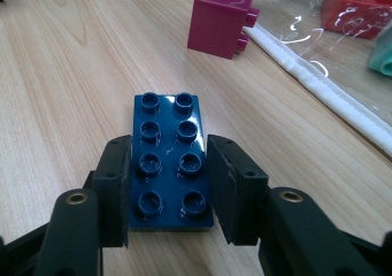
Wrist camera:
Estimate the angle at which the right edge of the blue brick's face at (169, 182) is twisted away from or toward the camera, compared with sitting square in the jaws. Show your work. Normal (right, down, forward): (0.14, -0.53, -0.83)
Line between the fingertips: (0.98, 0.01, 0.19)
Result: toward the camera by 2°
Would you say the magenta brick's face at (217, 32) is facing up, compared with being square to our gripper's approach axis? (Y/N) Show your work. Normal (right, down, forward): (-0.27, 0.79, -0.56)
Fingers: (-0.18, -0.31, 0.93)
Result: N
